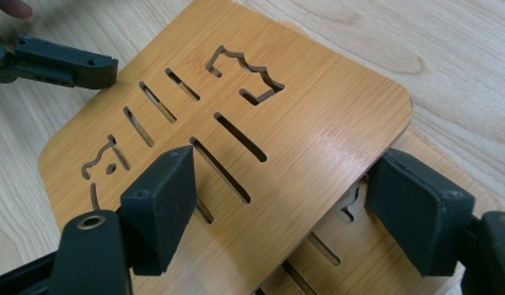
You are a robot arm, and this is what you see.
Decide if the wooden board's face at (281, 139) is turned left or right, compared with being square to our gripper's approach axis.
Left

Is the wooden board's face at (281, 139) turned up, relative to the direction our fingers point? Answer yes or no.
Yes

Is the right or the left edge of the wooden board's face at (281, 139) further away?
Left

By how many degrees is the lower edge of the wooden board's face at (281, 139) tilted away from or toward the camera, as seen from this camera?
Toward by 21°

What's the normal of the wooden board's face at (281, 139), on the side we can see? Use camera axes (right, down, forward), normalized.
x=-0.32, y=-0.32, z=-0.89

